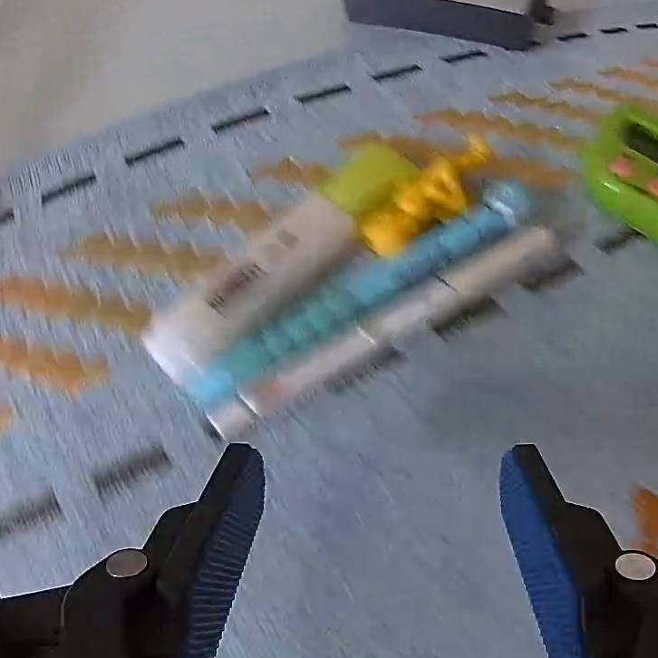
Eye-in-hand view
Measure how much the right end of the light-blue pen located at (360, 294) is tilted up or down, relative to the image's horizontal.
30° up
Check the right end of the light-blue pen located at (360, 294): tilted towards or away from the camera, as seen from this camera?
away
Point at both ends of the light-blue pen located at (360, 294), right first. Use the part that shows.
(530, 196) and (191, 395)
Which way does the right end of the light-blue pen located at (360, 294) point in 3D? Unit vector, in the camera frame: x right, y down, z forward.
(0.83, -0.50, 0.23)
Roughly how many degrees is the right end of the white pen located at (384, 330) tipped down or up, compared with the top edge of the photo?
31° up
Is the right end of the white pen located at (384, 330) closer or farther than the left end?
farther
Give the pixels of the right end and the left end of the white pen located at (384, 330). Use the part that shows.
(552, 230) and (215, 430)
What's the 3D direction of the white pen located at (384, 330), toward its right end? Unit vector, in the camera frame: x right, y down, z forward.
(0.84, -0.48, 0.24)
